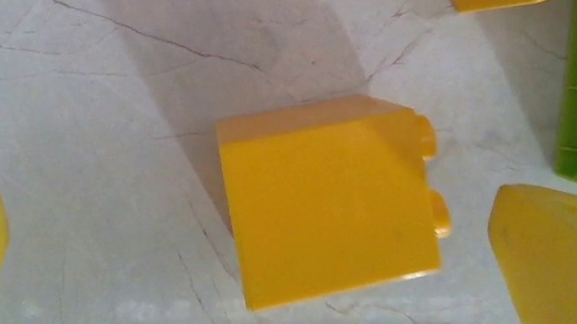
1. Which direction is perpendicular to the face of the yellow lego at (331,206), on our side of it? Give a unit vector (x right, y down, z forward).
x=0.13, y=0.20, z=-0.97
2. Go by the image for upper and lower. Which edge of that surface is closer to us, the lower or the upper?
Upper
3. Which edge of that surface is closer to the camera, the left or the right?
Left
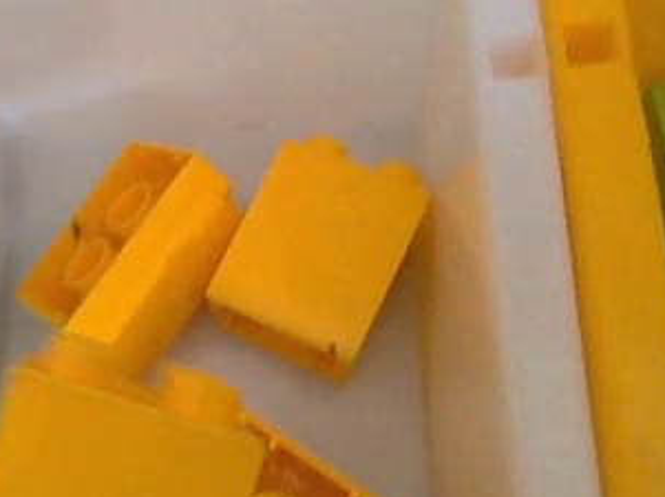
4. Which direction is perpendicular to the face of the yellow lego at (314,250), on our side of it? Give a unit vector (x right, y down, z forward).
x=0.04, y=-0.31, z=-0.95
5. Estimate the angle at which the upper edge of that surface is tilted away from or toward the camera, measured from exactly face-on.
18 degrees away
